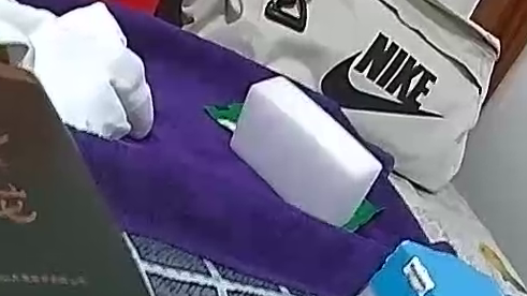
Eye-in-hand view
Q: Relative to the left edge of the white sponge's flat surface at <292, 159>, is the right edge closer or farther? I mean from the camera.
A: Closer.
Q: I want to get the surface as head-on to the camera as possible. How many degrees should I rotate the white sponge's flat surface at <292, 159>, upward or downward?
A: Turn it upward by 16 deg.
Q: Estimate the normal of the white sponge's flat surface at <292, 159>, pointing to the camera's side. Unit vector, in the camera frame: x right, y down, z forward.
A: [-0.63, 0.21, -0.75]
